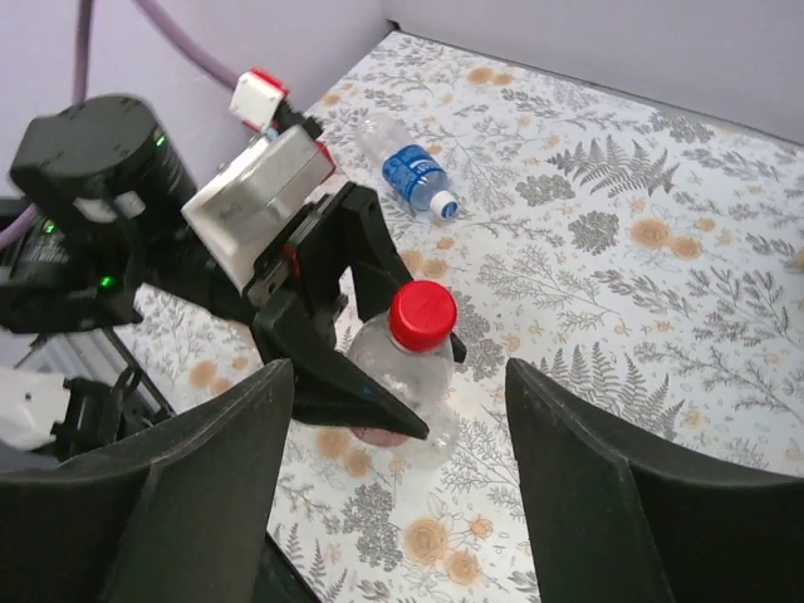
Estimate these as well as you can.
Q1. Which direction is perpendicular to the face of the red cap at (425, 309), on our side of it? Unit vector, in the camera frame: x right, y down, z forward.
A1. x=0.09, y=-0.51, z=-0.86

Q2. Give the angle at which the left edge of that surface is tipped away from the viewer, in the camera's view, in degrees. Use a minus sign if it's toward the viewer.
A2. -8

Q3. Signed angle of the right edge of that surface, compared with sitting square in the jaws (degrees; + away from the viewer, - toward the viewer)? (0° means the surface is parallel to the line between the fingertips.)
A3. 5

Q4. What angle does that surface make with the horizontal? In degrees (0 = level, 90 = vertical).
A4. 21°

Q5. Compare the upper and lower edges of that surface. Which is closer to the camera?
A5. the lower edge

